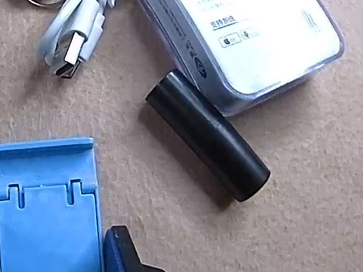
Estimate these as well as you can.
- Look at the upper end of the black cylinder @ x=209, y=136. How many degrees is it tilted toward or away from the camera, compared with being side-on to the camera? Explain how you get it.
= Ends: upper x=160, y=81; lower x=256, y=192
Axis, lower to upper (right, down, forward): x=-0.67, y=-0.74, z=-0.05
Result: 6° toward the camera.
